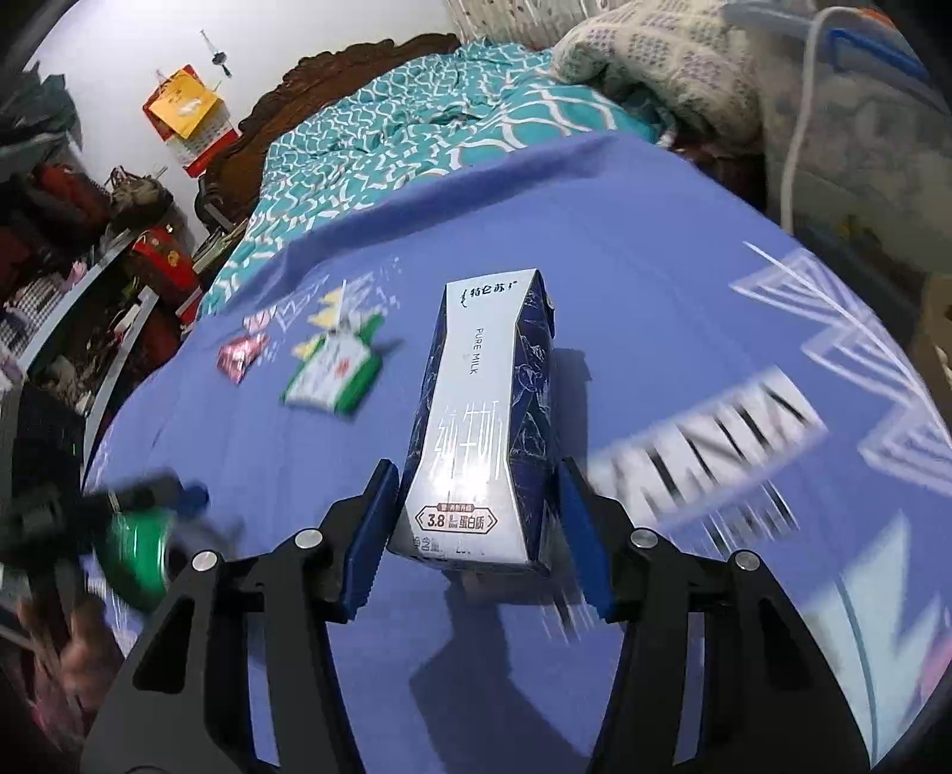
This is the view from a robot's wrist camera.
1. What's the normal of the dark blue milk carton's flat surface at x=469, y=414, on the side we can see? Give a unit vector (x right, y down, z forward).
x=-0.35, y=-0.54, z=-0.77
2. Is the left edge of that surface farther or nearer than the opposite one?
Farther
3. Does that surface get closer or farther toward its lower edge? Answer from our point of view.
Closer
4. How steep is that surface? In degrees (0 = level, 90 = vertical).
4 degrees
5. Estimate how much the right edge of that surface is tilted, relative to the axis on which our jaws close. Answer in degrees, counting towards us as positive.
21
